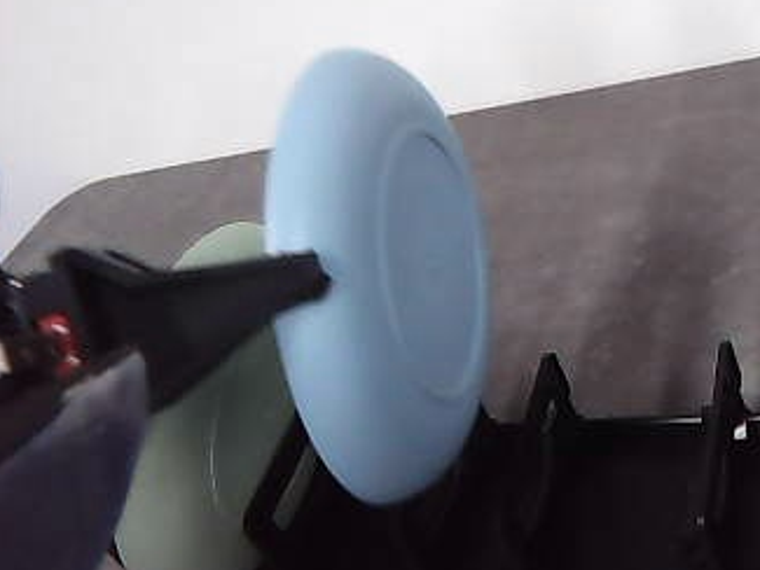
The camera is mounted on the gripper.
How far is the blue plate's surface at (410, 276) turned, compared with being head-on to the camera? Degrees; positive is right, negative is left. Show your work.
Normal (right, down, forward): (0.88, -0.08, -0.47)
Result: 64

